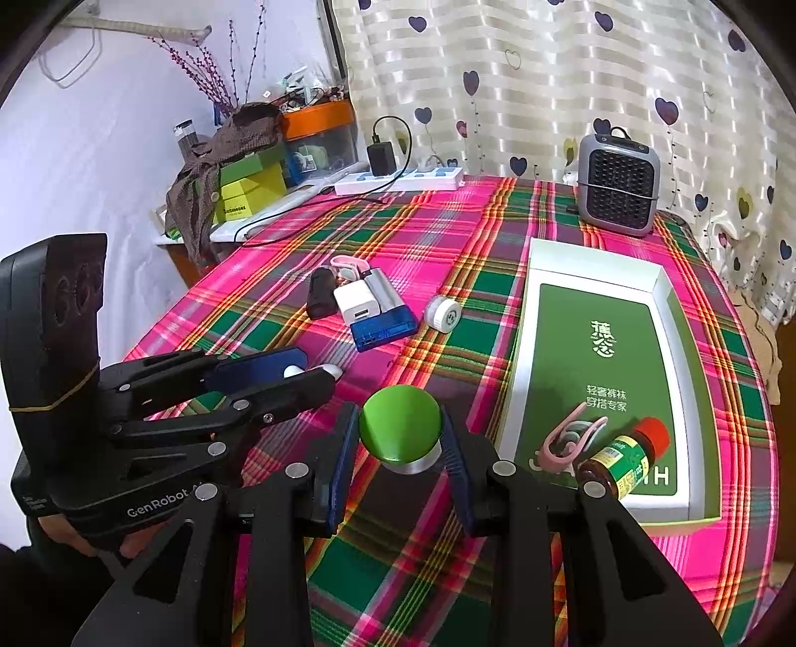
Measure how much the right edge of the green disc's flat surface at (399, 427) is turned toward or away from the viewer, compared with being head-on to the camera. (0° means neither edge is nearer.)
toward the viewer by 4 deg

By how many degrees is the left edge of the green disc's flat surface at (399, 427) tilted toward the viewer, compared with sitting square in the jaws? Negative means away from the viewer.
-5

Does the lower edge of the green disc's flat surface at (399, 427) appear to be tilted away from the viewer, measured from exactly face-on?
no

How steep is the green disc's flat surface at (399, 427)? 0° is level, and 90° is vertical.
12 deg

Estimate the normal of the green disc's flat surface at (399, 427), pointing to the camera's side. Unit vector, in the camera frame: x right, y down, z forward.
x=-0.08, y=-0.60, z=-0.80

